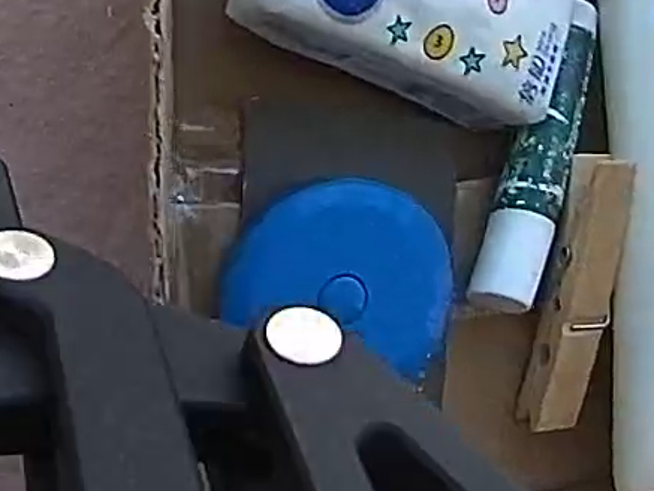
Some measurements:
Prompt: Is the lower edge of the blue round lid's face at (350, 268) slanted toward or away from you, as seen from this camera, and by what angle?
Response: 3 degrees away from me

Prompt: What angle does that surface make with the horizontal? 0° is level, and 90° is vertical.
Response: 3 degrees

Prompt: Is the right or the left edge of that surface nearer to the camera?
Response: the left edge

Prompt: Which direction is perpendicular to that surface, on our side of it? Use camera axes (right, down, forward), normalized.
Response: (0.23, 0.03, -0.97)

